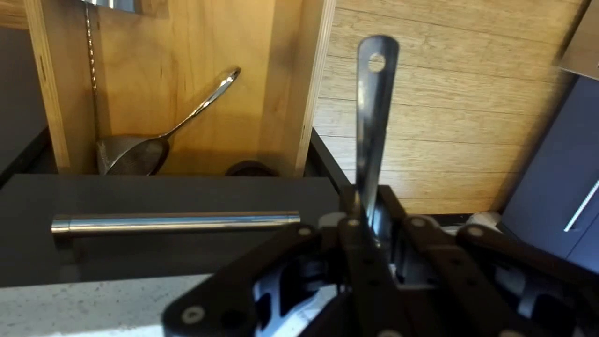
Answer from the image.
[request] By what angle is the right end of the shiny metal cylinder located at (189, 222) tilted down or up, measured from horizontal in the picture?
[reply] 2 degrees up.
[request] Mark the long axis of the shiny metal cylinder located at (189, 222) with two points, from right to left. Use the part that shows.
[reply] (300, 219) and (51, 226)
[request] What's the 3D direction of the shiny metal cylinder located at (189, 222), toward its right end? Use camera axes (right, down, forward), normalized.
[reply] [0.94, 0.02, 0.33]
